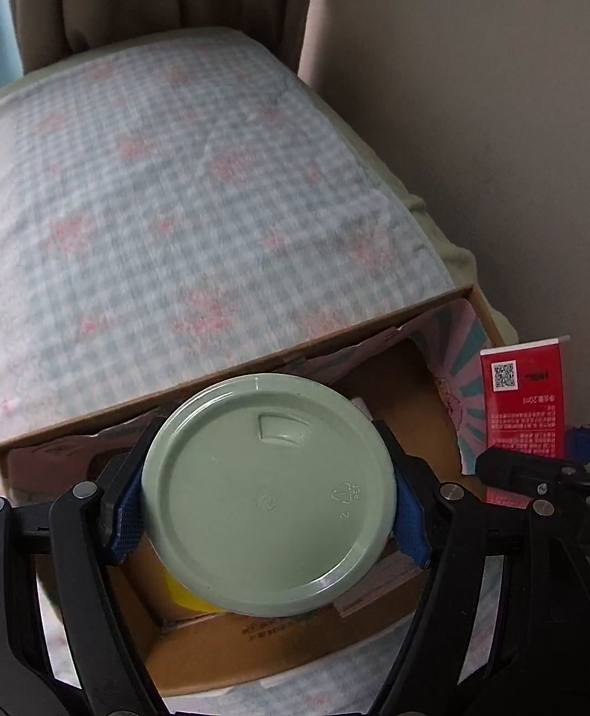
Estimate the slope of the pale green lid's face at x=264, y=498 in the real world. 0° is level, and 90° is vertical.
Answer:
9 degrees
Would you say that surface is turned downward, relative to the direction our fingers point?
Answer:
No
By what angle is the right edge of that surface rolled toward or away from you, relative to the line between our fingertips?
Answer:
1 degree away
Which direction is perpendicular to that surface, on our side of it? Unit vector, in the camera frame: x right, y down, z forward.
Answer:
[0.10, -0.32, -0.94]
